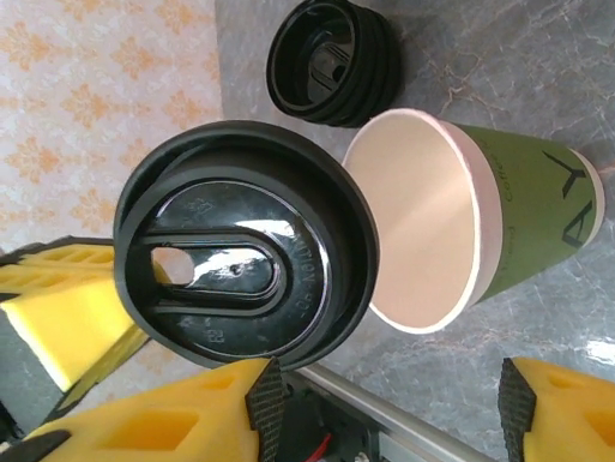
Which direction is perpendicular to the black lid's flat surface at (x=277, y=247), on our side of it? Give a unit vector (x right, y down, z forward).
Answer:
[-0.32, 0.34, -0.89]
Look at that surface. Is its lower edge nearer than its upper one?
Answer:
No
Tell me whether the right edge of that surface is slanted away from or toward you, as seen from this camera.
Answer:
Toward
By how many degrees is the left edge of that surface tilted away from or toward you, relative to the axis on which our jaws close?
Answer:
9° away
